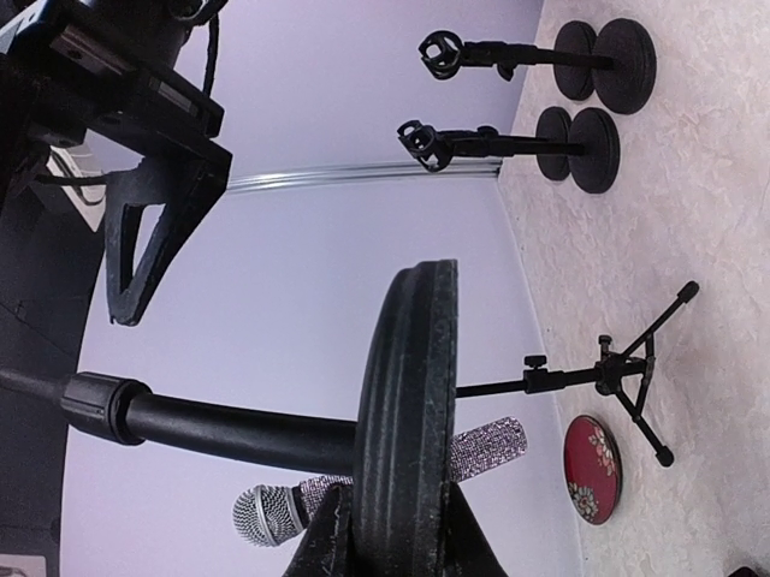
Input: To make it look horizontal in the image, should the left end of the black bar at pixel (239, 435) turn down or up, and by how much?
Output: turn it 10 degrees down
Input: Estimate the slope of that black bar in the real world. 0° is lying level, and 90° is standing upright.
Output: 76 degrees
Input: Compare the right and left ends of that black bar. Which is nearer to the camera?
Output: right
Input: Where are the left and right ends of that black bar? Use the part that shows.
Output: (126, 410) and (354, 452)
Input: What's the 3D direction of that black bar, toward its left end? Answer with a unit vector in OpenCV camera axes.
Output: (-0.98, -0.03, 0.18)
